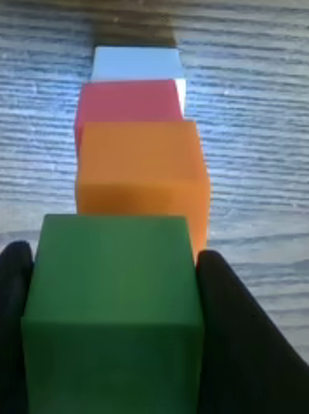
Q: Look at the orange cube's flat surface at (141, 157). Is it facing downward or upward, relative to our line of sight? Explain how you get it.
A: Normal (right, down, forward): (0.02, -0.76, -0.65)
Result: Up.
